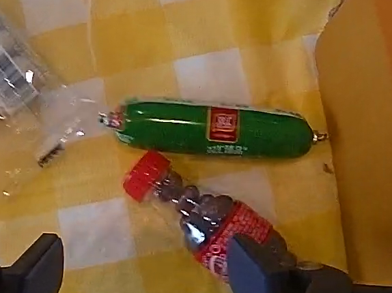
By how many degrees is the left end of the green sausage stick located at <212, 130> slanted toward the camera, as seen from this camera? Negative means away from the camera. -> 4
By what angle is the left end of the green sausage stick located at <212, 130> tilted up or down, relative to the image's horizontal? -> up by 5 deg
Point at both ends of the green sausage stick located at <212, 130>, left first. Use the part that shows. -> <99, 119> and <325, 140>
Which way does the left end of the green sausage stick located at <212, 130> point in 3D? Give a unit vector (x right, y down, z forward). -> x=-0.99, y=-0.09, z=-0.04
